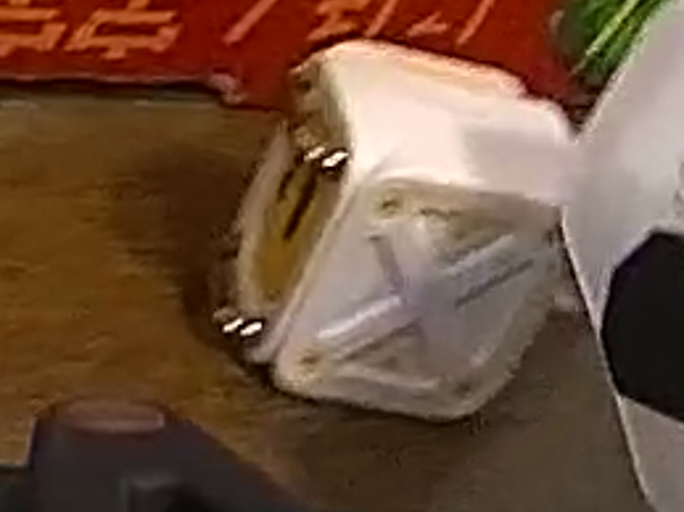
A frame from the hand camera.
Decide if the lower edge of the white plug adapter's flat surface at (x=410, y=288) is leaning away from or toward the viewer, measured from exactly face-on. away from the viewer
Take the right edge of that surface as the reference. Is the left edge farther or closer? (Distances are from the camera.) closer
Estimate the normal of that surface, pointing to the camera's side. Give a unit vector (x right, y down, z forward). [0.22, 0.61, -0.76]
